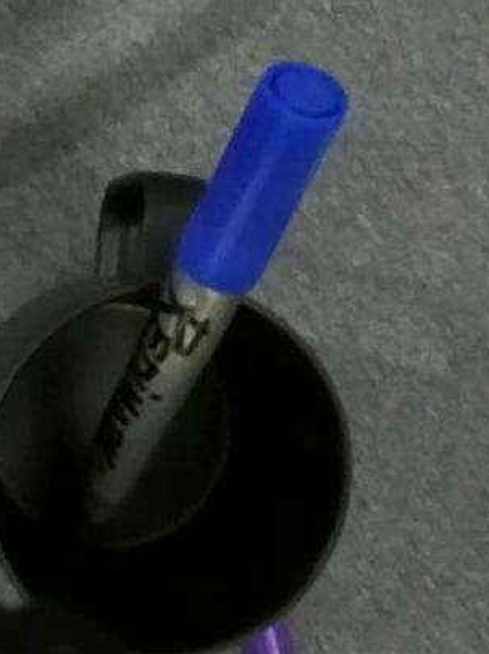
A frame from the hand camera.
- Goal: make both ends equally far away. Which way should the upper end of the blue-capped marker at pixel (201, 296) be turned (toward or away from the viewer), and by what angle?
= turn it 49 degrees away from the viewer
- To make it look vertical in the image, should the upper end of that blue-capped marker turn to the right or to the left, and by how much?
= turn it 27 degrees left
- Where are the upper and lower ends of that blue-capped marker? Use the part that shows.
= (316, 68) and (89, 517)
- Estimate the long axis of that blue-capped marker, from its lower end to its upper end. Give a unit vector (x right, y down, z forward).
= [0.34, -0.60, -0.72]
